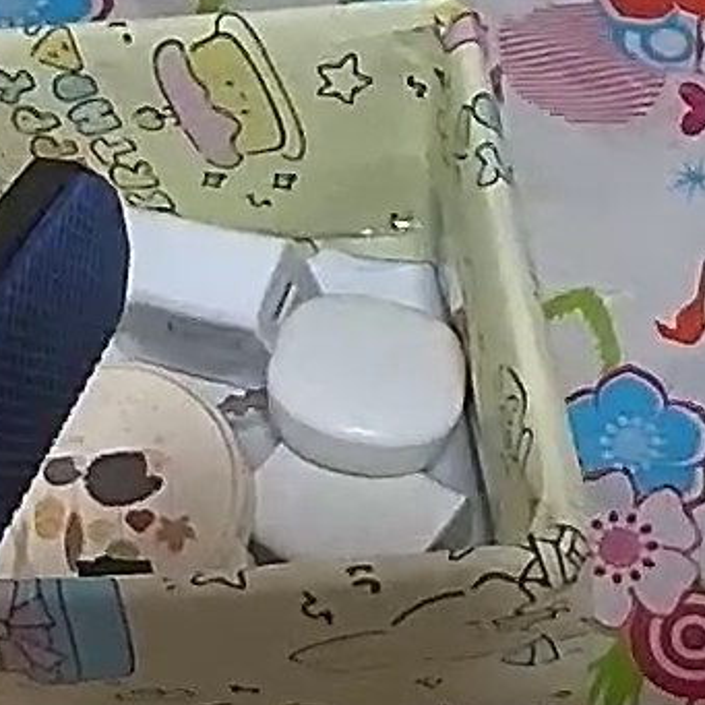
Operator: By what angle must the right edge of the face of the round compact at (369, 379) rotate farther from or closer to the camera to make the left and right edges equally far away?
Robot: 0°
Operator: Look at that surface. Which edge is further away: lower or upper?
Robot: upper
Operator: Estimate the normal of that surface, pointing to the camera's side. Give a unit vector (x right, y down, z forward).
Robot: (0.00, -0.58, -0.82)
